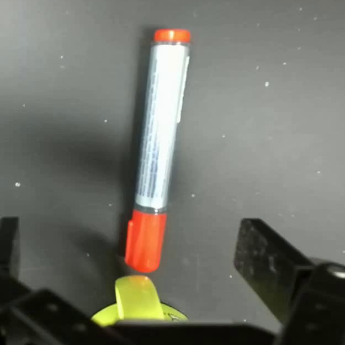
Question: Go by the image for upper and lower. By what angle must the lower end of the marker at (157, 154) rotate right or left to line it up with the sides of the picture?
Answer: turn it 7 degrees right

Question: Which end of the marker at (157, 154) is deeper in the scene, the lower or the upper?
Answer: the lower end

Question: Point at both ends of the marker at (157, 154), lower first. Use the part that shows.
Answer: (142, 272) and (172, 29)

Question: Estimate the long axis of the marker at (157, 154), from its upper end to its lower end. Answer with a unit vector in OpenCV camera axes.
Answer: [-0.12, 0.97, 0.21]

